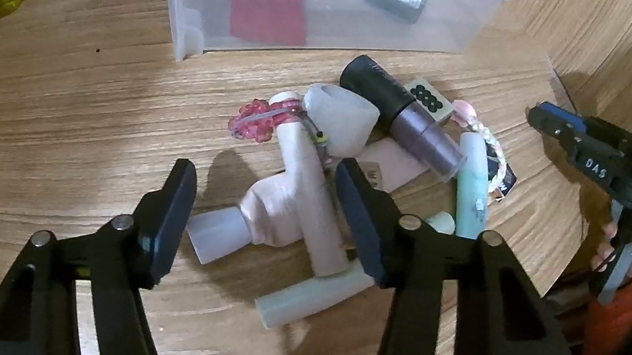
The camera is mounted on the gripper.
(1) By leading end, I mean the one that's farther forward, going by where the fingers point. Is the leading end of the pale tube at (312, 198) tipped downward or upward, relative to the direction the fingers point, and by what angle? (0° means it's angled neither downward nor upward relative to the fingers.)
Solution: 49° up.
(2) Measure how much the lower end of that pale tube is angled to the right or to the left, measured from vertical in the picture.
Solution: 16° right.
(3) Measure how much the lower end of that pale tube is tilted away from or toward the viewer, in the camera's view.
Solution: 2° toward.
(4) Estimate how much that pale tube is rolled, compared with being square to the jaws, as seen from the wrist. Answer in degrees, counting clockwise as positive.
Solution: -18
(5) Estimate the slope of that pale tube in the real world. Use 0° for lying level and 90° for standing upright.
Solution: 10°.
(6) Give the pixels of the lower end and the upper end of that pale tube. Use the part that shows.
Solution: (333, 274) and (289, 121)
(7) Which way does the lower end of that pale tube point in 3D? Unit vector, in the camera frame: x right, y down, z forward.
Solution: [0.29, 0.95, -0.10]
